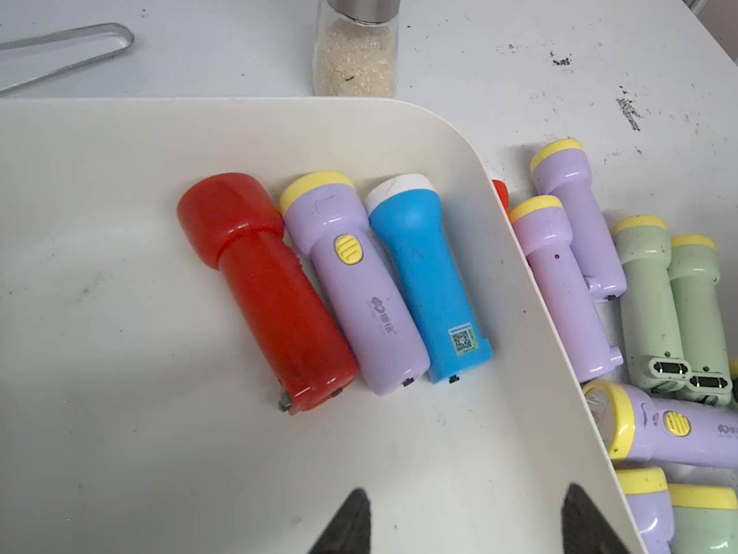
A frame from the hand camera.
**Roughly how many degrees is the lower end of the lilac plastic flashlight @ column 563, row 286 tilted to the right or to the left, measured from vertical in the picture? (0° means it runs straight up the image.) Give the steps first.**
Ends: lower column 599, row 376; upper column 528, row 200
Result: 22 deg right

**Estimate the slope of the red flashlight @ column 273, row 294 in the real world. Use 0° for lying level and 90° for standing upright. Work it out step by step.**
Ends: lower column 333, row 397; upper column 206, row 178
Axis, upper to lower (right, down, forward): [0.52, 0.81, -0.28]
Up: [0.09, -0.46, -0.88]
Result: 5 deg

